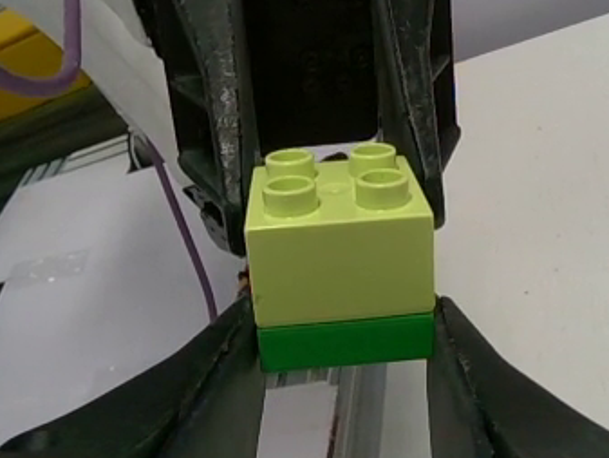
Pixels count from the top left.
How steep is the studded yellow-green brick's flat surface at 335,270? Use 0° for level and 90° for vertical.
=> 76°
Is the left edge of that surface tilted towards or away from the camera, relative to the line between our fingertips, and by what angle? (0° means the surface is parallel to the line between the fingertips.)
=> towards by 5°
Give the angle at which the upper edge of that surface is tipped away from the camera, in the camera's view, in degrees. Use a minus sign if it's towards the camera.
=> -29
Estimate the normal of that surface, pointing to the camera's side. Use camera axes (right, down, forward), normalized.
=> (-0.01, 0.43, -0.90)
